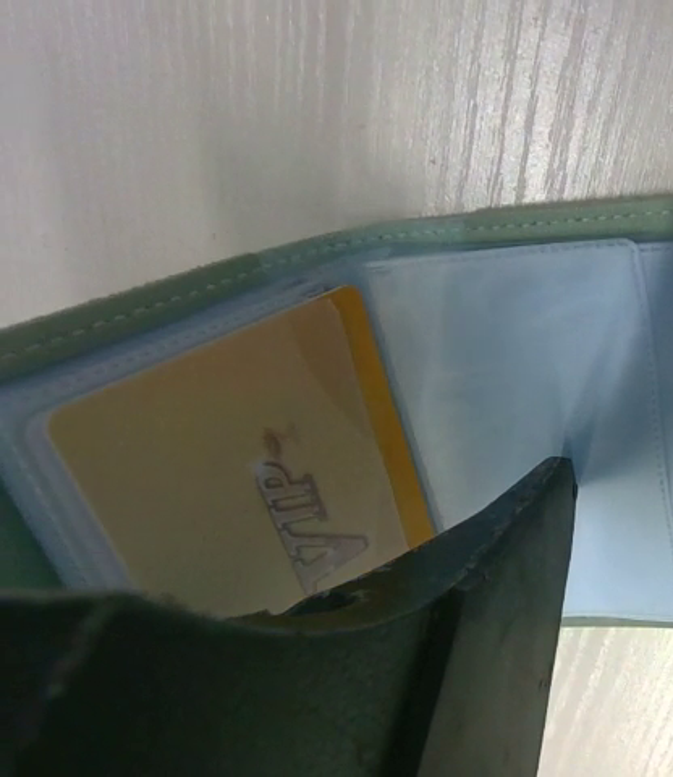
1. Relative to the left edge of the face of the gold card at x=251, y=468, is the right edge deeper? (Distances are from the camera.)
yep
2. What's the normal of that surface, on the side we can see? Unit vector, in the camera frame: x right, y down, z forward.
(0.73, -0.04, -0.69)
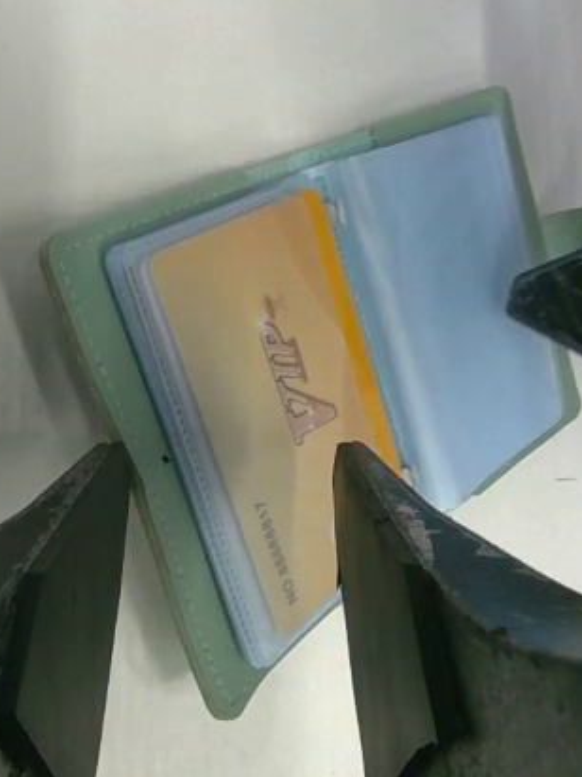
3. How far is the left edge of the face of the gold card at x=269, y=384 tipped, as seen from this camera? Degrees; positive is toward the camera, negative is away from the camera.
41
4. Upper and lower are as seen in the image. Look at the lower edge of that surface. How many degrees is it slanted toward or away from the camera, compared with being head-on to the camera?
toward by 1 degree
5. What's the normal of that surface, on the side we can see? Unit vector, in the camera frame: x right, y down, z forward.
(0.68, -0.01, -0.74)
